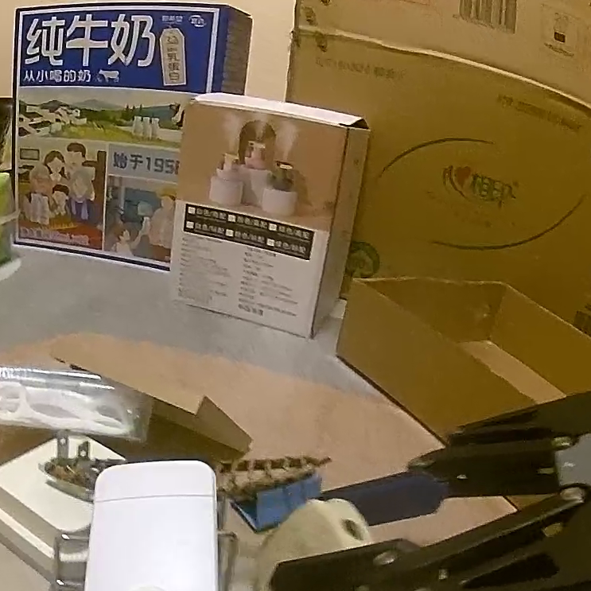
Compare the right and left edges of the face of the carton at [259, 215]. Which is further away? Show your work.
Normal (right, down, forward): (-0.24, 0.26, -0.93)
Result: The left edge
